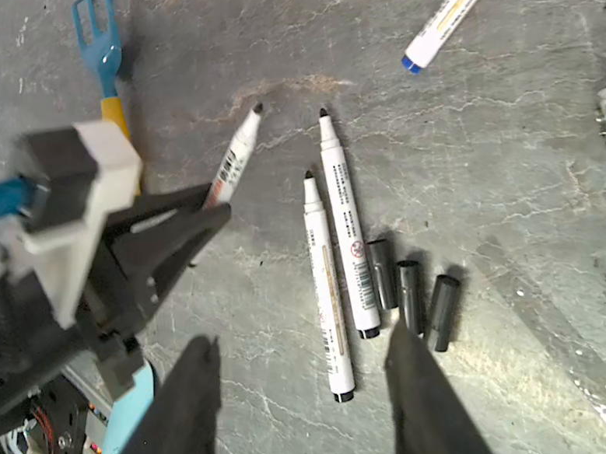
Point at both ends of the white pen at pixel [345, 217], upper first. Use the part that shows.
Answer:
[322, 108] and [370, 337]
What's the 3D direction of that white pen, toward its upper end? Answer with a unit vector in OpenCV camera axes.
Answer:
(-0.20, -0.98, 0.00)
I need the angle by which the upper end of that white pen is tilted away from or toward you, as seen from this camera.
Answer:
0 deg
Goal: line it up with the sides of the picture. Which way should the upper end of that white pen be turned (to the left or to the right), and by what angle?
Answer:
turn it right by 12 deg
